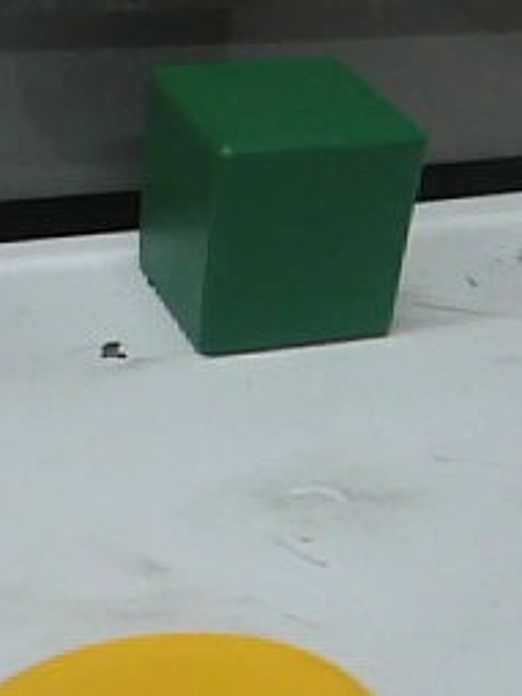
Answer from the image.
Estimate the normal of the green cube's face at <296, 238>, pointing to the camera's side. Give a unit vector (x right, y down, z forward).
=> x=0.32, y=0.47, z=-0.82
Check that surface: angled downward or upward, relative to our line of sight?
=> Down.
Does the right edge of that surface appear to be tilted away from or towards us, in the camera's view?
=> Away.
